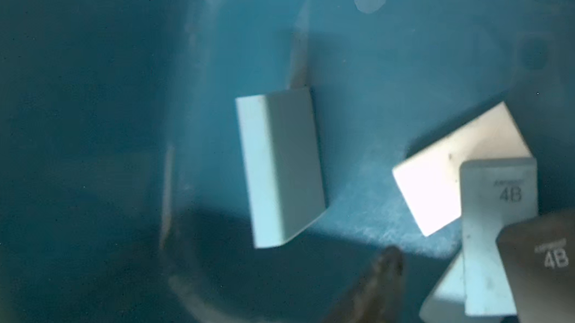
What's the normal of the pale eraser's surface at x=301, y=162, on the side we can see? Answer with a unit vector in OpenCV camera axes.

(0.72, -0.01, -0.69)

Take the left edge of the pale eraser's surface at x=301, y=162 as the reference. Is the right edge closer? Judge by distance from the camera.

No

